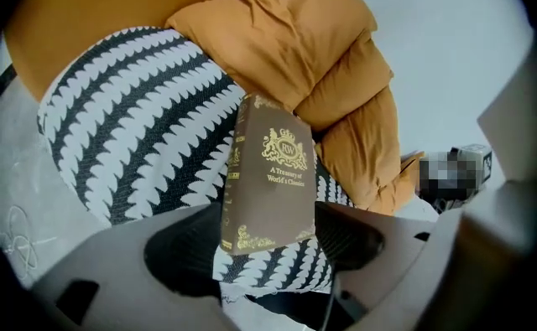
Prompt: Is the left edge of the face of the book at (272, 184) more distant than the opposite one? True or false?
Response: false

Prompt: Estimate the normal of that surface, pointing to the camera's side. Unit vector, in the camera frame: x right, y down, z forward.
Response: (0.57, -0.16, -0.80)

